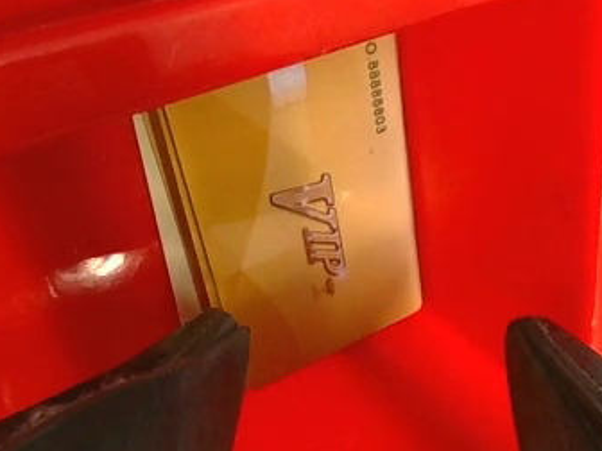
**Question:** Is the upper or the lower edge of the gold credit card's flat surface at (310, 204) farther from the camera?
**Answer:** Lower.

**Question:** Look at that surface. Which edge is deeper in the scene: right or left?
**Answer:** Right.

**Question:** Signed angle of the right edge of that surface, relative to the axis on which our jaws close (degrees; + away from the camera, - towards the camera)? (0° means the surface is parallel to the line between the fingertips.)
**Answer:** 30

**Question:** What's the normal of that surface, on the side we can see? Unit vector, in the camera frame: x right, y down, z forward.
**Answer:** x=0.40, y=0.38, z=-0.83

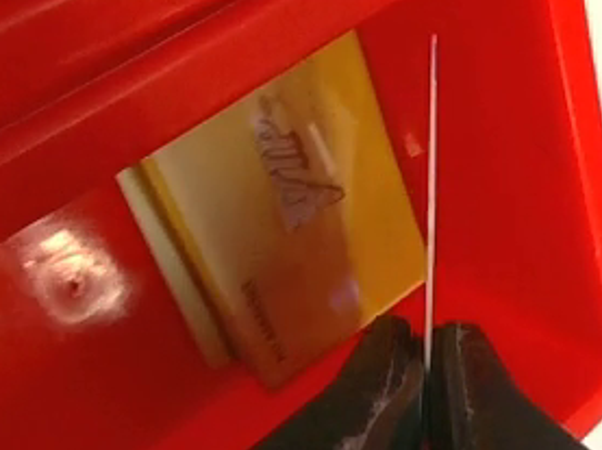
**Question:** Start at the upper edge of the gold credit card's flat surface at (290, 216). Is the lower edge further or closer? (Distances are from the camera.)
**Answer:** Further.

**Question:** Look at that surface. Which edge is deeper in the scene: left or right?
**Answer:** Right.

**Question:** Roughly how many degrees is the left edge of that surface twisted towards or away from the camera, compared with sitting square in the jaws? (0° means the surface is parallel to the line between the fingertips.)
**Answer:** Towards by 38°.

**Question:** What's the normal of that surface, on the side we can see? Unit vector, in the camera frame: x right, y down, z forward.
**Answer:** x=0.49, y=0.31, z=-0.82

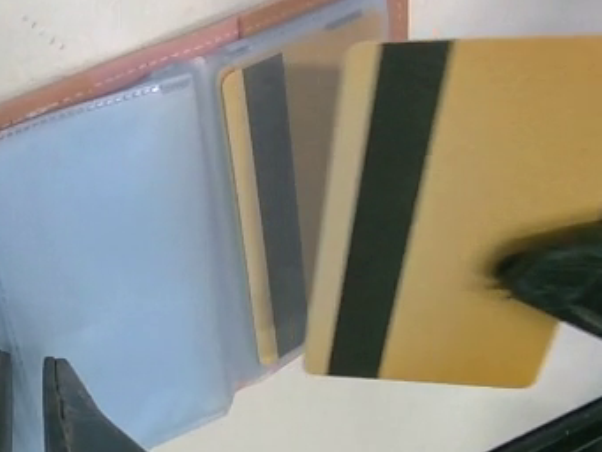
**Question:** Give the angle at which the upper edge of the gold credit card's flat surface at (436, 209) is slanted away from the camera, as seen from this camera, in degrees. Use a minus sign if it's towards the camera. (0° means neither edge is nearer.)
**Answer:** -24

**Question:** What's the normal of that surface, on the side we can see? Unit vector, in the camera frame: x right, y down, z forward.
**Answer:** x=0.00, y=0.41, z=-0.91

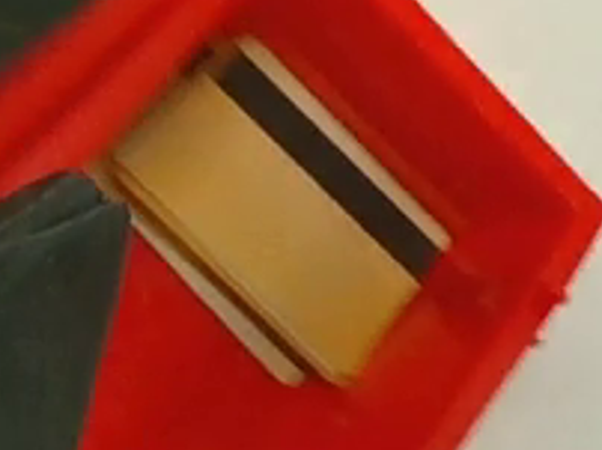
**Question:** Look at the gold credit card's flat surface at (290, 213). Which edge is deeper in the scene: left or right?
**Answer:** Right.

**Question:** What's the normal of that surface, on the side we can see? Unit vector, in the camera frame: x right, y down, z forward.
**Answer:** x=0.35, y=-0.08, z=-0.93

